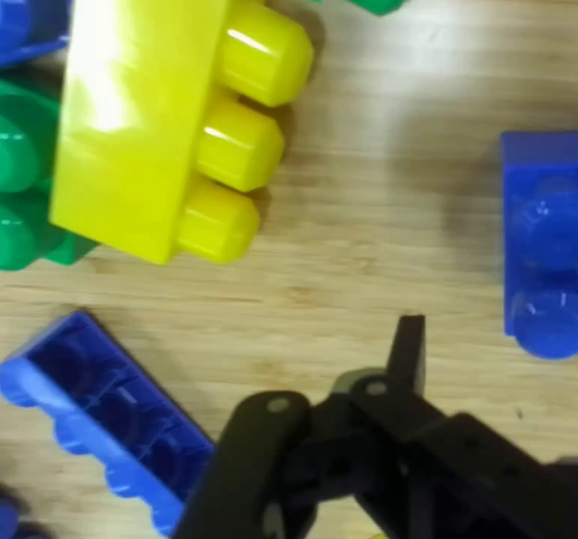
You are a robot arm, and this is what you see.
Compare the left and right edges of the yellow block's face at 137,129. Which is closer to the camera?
the right edge
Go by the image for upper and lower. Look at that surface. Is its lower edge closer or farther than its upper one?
farther
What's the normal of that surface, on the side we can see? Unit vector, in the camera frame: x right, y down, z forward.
(-0.30, 0.50, -0.81)
